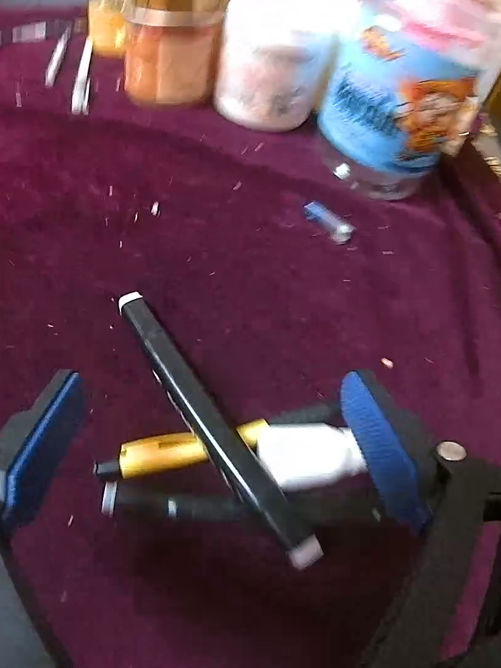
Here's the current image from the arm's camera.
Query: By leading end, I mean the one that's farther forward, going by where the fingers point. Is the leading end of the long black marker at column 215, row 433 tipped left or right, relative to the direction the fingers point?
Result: Left.
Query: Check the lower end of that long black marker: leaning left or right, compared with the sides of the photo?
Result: Right.
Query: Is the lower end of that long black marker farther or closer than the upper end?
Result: Closer.
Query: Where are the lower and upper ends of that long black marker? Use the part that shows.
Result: column 314, row 561 and column 124, row 295
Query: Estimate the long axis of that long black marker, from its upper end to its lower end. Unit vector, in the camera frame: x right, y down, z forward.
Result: (0.60, 0.71, -0.37)
